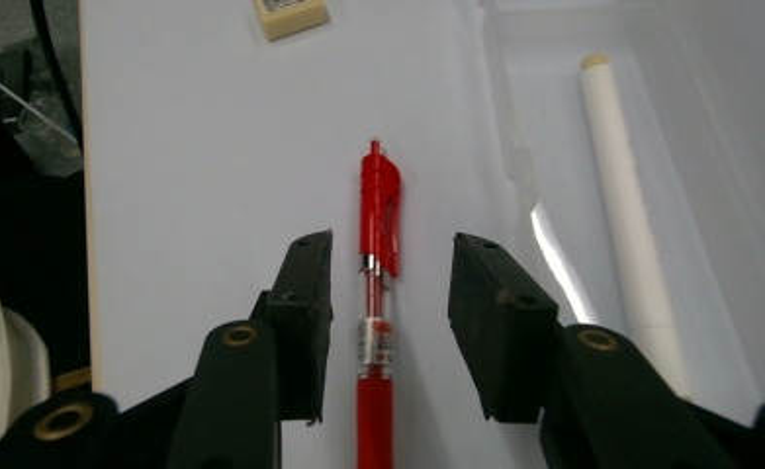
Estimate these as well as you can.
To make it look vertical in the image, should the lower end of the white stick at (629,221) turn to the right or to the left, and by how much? Turn it 13 degrees left.
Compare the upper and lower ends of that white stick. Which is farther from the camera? Upper.
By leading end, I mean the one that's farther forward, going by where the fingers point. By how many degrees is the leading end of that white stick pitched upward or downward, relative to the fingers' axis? 49 degrees up.
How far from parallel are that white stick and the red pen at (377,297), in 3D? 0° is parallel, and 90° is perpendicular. 1 degree.
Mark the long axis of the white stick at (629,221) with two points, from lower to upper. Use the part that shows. (670,399) and (590,55)
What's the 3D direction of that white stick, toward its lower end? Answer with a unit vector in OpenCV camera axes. x=-0.02, y=0.92, z=-0.40
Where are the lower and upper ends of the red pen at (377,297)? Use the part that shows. (371,468) and (382,141)
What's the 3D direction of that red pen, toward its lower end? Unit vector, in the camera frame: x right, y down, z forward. x=-0.03, y=0.91, z=-0.41
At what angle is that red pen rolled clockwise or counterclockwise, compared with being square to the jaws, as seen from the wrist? 4 degrees CW.
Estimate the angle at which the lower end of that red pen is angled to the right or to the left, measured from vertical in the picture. 2 degrees left.
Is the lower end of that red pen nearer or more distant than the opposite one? Nearer.
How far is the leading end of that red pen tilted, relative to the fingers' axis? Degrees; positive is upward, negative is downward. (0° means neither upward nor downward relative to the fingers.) 48
